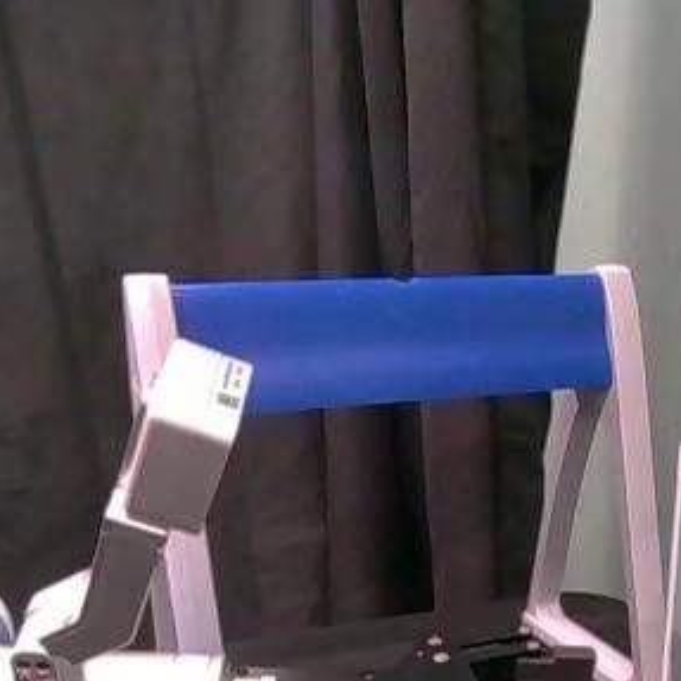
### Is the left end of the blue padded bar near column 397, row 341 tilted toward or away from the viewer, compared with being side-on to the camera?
Toward

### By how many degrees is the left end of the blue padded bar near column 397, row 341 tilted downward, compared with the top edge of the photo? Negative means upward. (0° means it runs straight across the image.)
3

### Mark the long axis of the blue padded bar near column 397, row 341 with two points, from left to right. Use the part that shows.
column 180, row 351 and column 609, row 331

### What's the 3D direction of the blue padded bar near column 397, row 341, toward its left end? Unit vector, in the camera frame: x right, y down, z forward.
x=-0.94, y=0.06, z=-0.33

